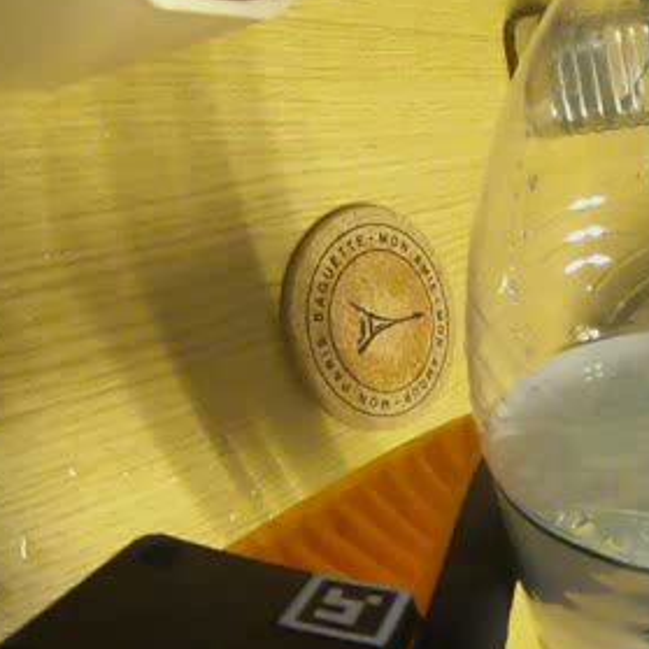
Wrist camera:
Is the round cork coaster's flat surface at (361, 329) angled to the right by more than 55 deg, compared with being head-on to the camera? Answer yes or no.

No

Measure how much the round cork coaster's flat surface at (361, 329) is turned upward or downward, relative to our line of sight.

6 deg up

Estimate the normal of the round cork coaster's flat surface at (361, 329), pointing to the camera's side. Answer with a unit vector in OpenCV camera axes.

x=0.67, y=-0.07, z=-0.74

